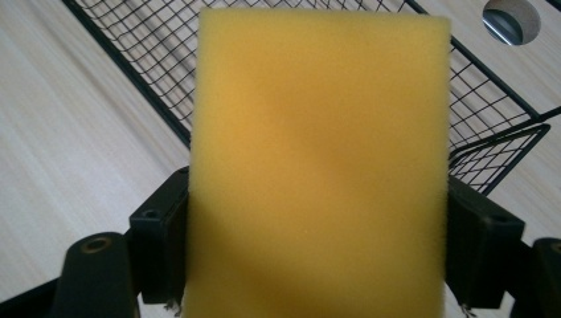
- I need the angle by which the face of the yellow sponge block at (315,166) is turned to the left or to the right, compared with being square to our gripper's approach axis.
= 0°
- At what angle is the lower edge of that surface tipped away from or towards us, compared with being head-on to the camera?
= 3° away
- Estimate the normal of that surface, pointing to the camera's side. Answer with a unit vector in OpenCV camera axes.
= (0.00, 0.03, -1.00)
